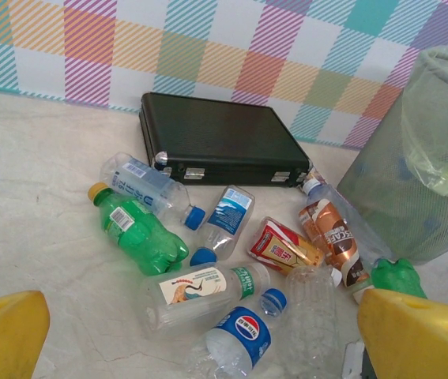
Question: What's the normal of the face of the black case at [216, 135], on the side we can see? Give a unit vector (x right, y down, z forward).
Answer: x=0.31, y=-0.70, z=-0.65

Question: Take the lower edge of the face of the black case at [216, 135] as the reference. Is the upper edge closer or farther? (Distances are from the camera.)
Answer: farther

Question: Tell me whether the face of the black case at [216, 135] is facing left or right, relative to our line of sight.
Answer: right

